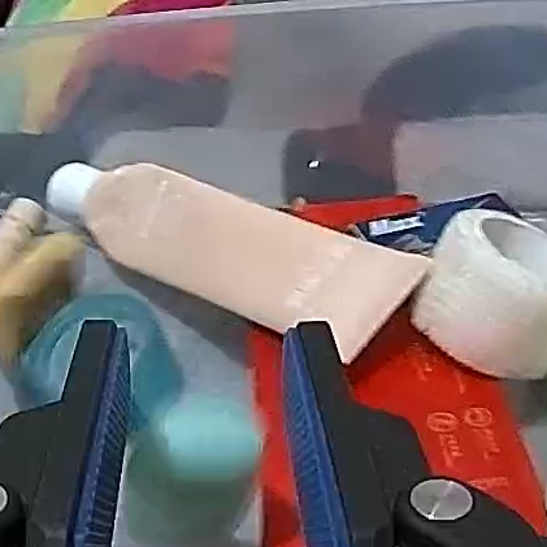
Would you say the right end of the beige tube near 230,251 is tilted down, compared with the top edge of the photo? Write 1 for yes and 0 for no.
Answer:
1
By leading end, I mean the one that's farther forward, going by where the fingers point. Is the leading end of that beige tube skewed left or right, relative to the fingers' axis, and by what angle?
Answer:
37 deg left
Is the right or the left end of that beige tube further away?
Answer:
the left end
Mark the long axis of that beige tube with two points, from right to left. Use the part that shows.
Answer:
411,319 and 51,179
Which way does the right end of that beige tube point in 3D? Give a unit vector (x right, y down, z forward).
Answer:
[0.68, 0.27, -0.68]
